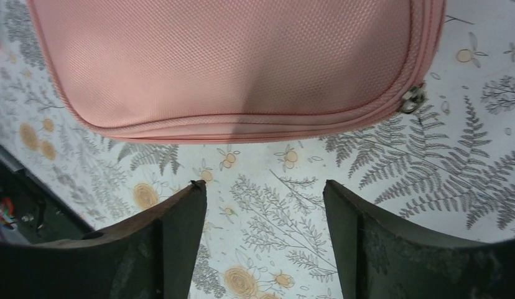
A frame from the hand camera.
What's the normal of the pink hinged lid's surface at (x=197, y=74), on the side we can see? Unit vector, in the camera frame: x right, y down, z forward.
[-0.36, 0.33, -0.87]
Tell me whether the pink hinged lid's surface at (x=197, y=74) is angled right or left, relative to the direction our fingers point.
Left
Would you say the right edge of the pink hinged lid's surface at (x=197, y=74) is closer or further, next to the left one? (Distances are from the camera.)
Closer
